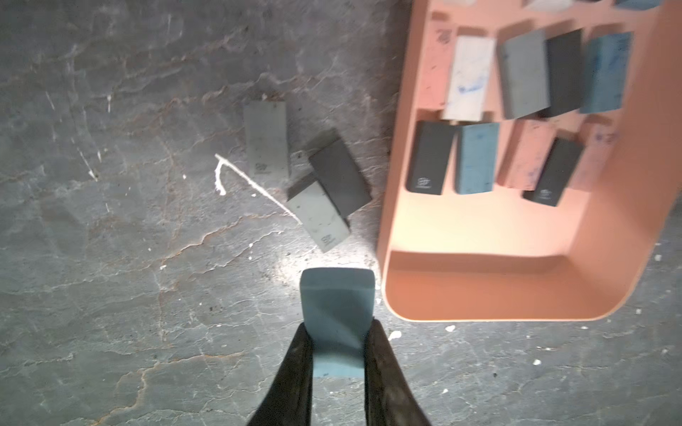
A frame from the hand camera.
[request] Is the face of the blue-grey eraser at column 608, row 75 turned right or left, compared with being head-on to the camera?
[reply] Right
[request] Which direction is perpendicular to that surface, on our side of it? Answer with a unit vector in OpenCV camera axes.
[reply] (0.15, 0.33, -0.93)
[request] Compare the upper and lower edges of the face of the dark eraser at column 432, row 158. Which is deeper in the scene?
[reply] The lower edge
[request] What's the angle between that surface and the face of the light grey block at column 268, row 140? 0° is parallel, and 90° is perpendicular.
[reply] 2 degrees
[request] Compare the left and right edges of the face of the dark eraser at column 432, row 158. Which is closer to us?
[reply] The left edge
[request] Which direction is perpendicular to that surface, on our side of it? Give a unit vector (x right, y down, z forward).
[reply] (0.07, 0.33, -0.94)
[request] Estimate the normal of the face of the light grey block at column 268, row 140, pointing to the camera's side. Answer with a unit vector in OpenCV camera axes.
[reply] (0.10, 0.32, -0.94)
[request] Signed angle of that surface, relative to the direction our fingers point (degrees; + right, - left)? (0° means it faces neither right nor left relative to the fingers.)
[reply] 6
